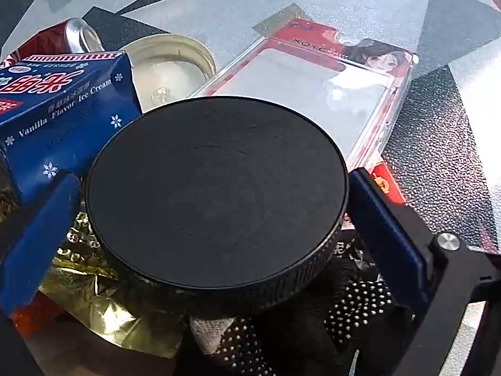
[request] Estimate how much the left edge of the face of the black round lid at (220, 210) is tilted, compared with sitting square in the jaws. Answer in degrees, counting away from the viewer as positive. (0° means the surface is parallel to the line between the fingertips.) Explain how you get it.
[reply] Normal (right, down, forward): (0.01, -0.60, -0.80)
Line between the fingertips: (0.99, -0.02, 0.11)
Result: 4
